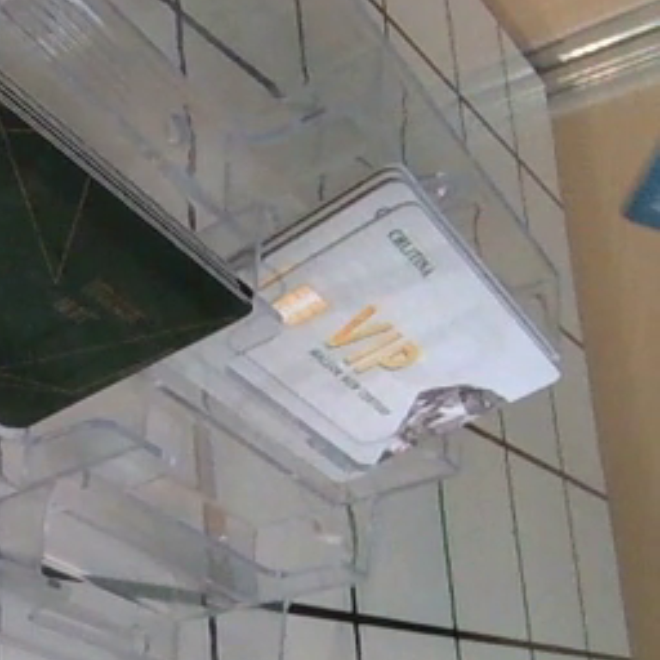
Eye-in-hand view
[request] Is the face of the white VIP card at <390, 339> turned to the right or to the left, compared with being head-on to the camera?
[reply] Right.
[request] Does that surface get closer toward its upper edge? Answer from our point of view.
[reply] Yes.
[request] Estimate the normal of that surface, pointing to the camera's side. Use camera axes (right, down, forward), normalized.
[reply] x=0.34, y=0.74, z=-0.58
